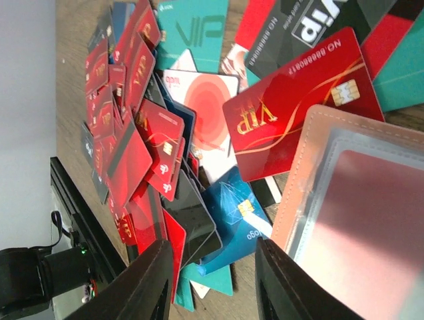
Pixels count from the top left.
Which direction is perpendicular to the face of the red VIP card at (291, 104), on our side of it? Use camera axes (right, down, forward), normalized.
x=-0.74, y=0.11, z=-0.67
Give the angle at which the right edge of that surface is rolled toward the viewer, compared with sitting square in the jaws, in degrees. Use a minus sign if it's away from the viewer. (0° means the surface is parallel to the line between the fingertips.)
47
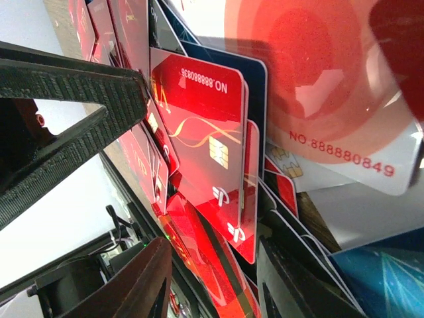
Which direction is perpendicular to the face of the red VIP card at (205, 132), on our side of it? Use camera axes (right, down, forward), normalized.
x=-0.83, y=0.32, z=-0.46
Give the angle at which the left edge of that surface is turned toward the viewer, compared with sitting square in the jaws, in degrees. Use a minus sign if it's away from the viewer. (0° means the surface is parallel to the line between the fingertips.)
-55
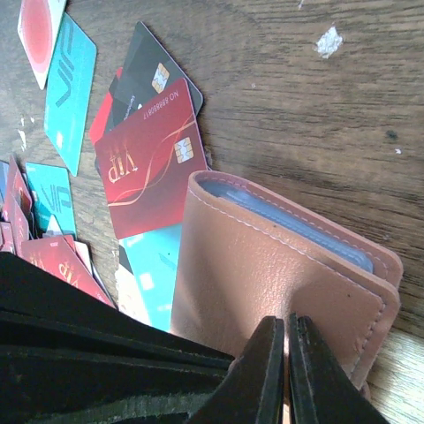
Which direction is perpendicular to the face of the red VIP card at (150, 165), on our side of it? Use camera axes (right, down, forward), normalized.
x=-0.75, y=0.14, z=-0.64
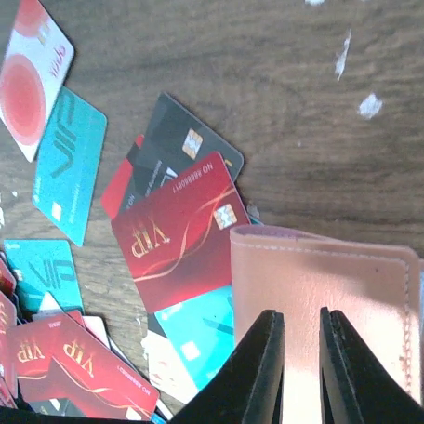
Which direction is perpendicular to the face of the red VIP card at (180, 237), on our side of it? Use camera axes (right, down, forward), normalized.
x=-0.65, y=0.19, z=-0.74
